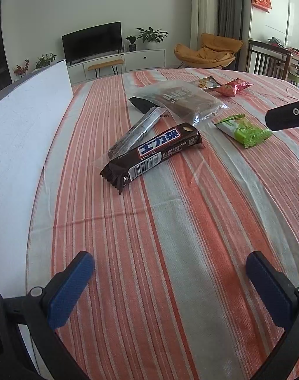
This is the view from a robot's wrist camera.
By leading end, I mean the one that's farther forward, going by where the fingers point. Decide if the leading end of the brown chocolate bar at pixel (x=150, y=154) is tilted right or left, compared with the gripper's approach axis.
right
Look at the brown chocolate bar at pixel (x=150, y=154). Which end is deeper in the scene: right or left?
the right end
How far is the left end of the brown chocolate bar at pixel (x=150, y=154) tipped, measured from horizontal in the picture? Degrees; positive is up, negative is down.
-30
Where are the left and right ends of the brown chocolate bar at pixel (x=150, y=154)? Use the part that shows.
(x=105, y=182) and (x=197, y=128)
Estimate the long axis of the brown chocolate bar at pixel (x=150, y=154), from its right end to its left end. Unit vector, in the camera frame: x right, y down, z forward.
(-0.80, 0.54, -0.26)
